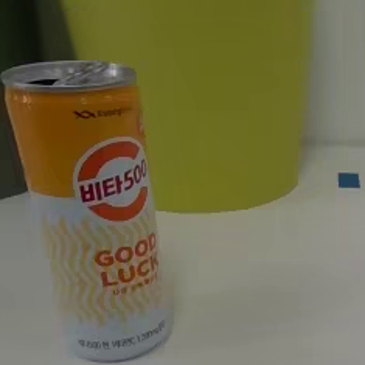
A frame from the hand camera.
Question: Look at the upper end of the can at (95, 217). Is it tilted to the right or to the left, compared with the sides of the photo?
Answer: to the left

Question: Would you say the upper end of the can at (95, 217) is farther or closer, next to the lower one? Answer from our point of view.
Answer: closer

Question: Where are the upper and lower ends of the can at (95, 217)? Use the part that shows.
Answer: (70, 61) and (118, 360)

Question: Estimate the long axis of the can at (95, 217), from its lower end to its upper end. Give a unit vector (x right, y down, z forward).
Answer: [-0.05, -0.94, -0.33]

